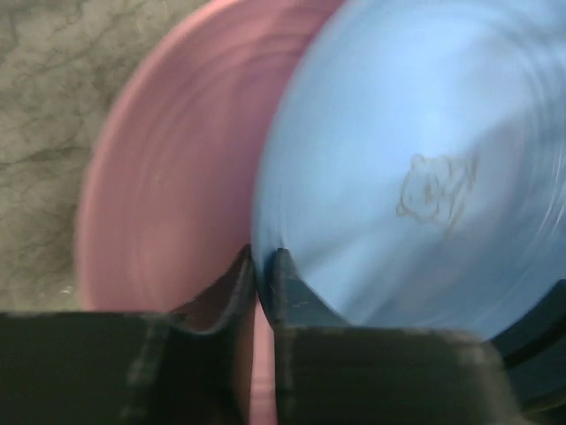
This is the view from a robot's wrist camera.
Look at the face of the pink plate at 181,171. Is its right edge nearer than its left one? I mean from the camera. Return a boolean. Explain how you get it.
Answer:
Normal (right, down, forward): [0.45, 0.14, -0.88]
Result: false
